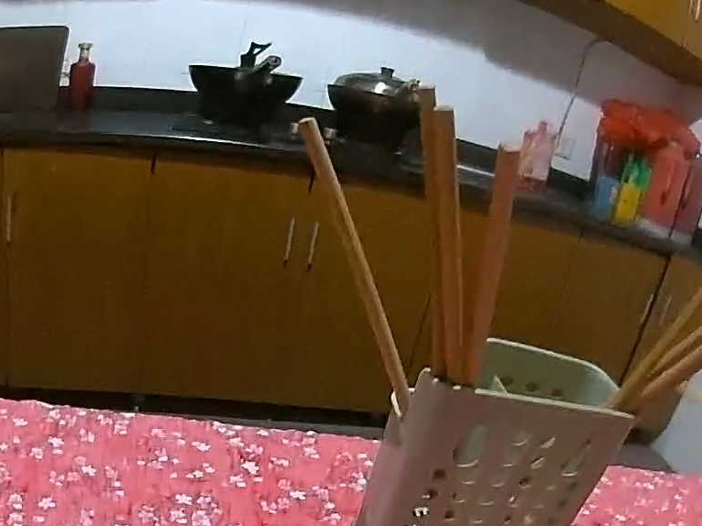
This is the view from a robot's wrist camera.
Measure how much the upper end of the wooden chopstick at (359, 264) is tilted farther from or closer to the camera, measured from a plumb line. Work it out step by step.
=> Ends: upper (305, 118); lower (408, 413)
Axis, lower to upper (right, down, forward): (-0.31, -0.90, -0.31)
Up: (0.22, -0.94, -0.26)
Result: closer by 7°
